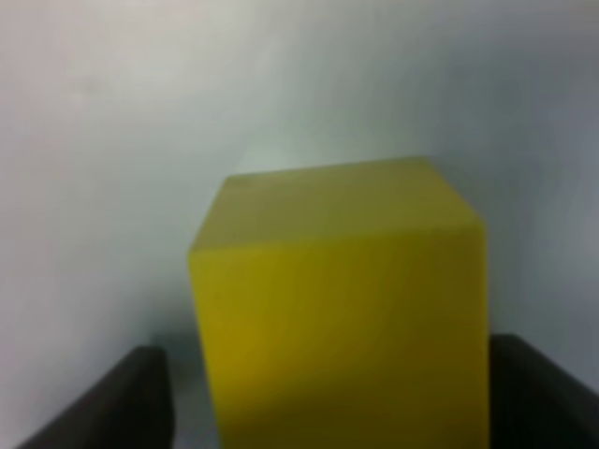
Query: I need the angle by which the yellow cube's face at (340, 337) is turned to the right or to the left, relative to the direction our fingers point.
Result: 0°
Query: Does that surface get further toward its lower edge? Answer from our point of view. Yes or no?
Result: Yes
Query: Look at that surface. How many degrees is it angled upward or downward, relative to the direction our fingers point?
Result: 6° up
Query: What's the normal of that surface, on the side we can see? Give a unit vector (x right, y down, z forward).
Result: [0.03, 0.29, -0.96]
